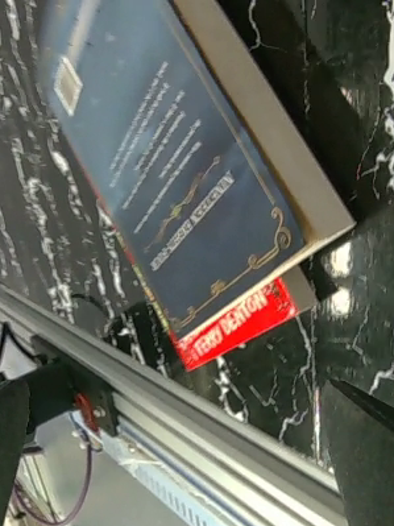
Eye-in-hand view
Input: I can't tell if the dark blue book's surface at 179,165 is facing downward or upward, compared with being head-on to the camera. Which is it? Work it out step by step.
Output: Normal (right, down, forward): x=-0.77, y=0.30, z=-0.56
Result: Downward.
